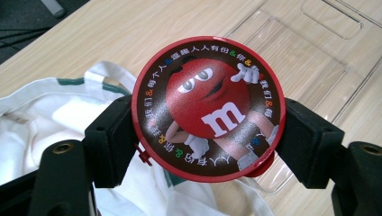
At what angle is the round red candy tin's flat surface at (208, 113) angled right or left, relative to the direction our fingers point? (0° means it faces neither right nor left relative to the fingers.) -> 1 degree right.
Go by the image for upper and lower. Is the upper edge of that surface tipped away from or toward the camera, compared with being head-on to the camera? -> Away.
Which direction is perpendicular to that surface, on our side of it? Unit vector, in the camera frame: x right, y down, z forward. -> [0.01, -0.20, -0.98]
